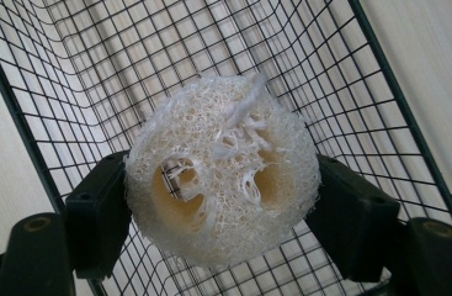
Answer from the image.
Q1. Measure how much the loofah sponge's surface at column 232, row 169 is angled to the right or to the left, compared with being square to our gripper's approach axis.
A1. 1 degree right

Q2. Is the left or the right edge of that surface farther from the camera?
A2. Right

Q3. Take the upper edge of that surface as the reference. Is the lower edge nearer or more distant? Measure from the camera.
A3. More distant

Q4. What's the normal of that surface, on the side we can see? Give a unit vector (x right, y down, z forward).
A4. x=0.14, y=0.19, z=-0.97

